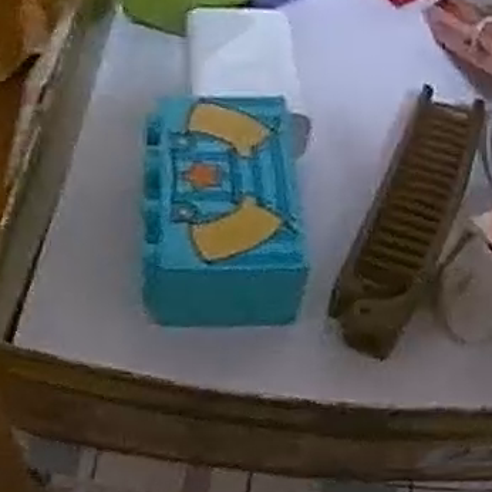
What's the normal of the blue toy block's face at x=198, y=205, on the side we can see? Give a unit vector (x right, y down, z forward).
x=0.09, y=-0.55, z=-0.83

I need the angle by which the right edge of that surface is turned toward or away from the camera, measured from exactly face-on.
4° away

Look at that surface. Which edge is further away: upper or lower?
upper

